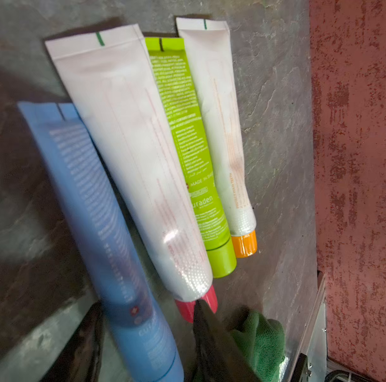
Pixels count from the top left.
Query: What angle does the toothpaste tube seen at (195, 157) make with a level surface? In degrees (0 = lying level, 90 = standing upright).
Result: 9 degrees
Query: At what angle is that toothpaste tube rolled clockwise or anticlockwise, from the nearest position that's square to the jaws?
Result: 18 degrees anticlockwise
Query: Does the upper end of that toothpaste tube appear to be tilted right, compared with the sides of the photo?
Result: No
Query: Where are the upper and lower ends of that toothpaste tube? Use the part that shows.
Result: (160, 30) and (226, 276)
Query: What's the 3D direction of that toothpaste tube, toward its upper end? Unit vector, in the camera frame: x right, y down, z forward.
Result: (-0.27, -0.94, -0.19)
